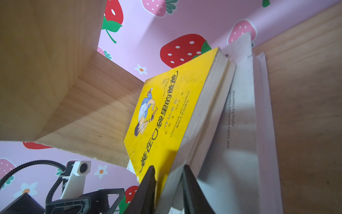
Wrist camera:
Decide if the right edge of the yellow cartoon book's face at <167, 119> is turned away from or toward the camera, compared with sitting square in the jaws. Toward
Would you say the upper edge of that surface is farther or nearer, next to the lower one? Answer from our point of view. Farther
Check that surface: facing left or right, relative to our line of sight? Left
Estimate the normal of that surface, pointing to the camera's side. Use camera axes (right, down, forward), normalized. x=-0.78, y=-0.44, z=-0.45
